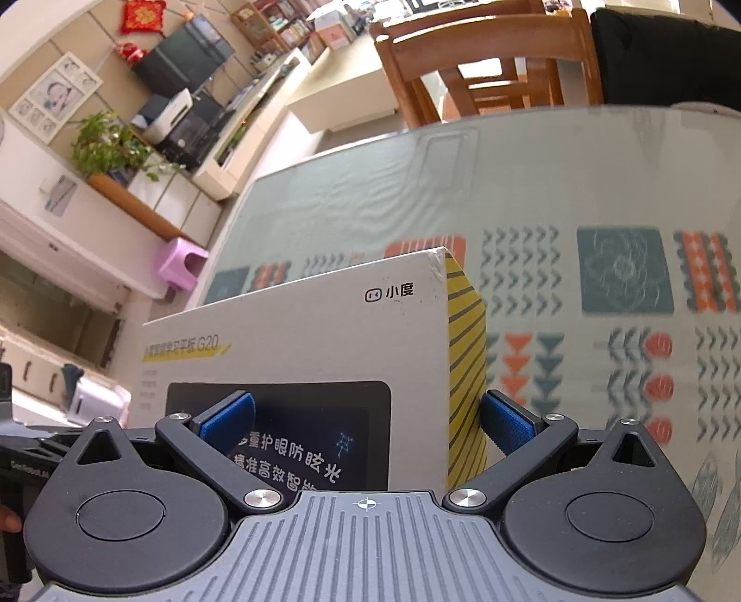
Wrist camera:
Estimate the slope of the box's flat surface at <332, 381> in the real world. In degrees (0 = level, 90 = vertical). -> 10 degrees
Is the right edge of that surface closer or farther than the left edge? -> Closer
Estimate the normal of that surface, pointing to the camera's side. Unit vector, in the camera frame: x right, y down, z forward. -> x=-0.48, y=-0.29, z=-0.83
